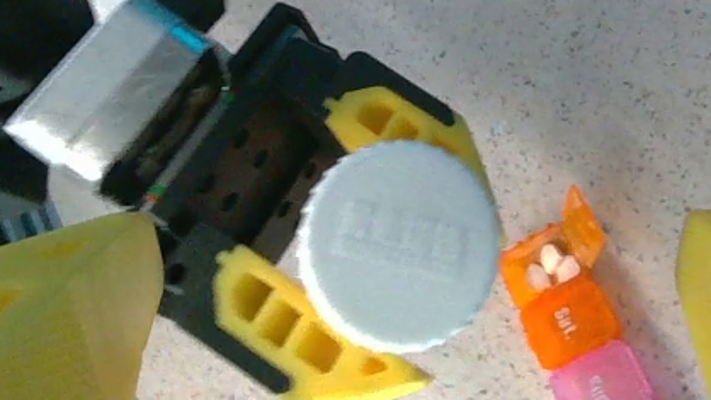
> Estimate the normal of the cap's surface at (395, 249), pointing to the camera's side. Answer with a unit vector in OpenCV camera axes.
x=-0.05, y=-0.10, z=-0.99
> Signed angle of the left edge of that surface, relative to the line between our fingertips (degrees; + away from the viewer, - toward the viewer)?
-2
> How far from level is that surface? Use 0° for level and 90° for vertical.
31°.
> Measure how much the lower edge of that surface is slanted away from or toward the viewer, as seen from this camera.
Toward by 2°.
